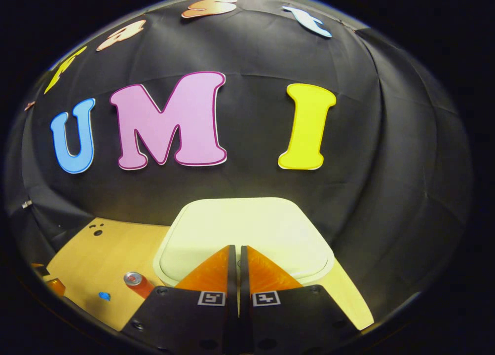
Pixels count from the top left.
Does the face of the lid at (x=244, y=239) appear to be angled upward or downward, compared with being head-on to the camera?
upward
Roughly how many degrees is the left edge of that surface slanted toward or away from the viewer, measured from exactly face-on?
0 degrees
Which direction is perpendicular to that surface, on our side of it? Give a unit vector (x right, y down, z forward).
[0.00, -0.96, -0.29]
